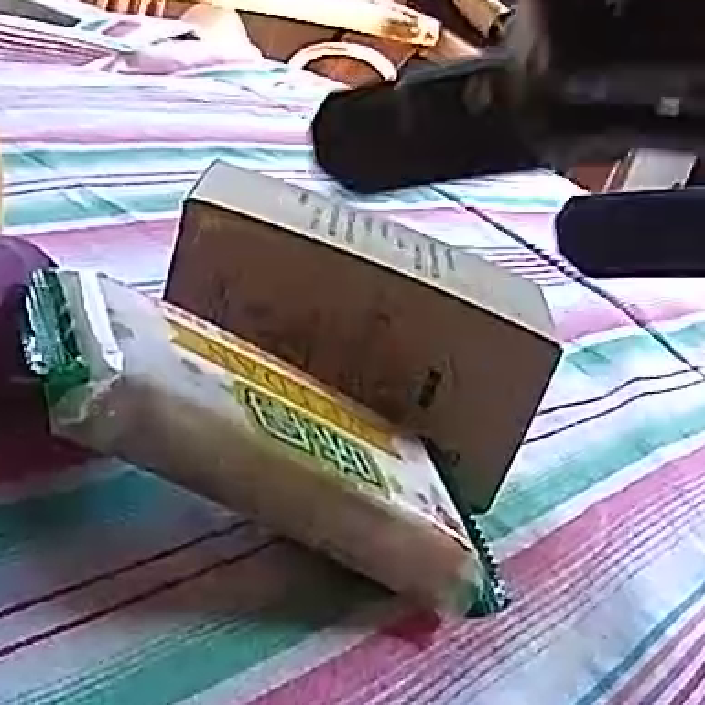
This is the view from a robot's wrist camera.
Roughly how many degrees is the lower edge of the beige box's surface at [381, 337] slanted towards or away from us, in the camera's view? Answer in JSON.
{"direction": "away", "degrees": 18}
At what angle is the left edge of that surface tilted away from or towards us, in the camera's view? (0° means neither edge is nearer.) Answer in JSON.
{"direction": "away", "degrees": 1}
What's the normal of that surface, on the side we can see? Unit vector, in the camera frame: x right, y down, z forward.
[-0.03, 0.33, -0.94]
